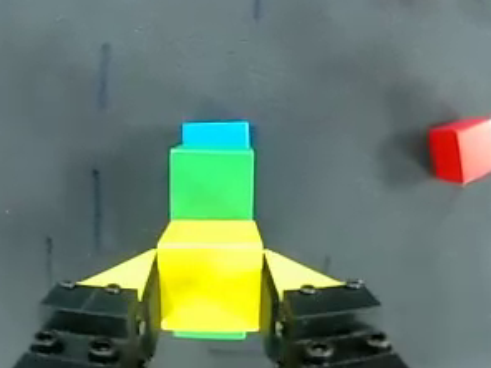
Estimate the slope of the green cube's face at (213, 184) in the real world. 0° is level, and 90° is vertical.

1°.

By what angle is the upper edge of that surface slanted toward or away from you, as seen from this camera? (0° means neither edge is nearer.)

7° toward.

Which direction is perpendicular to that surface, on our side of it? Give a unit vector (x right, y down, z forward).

x=0.07, y=0.12, z=-0.99

